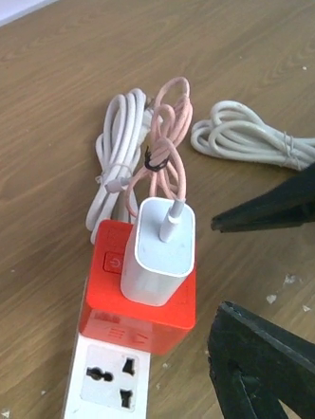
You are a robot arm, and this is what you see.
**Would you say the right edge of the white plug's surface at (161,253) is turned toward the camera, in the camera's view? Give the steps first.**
Normal (right, down, forward): [0.26, -0.53, -0.81]
Result: No

